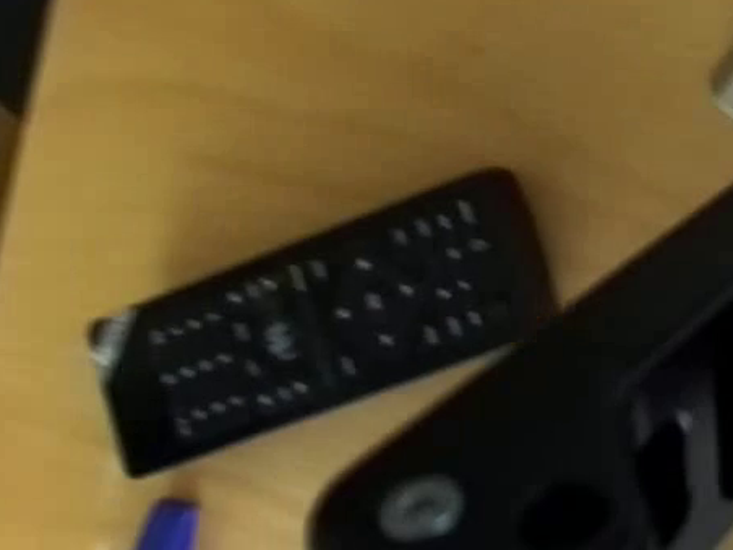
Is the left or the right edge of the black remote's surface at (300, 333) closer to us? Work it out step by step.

Normal (right, down, forward): x=-0.56, y=0.18, z=-0.81
Result: The right edge.

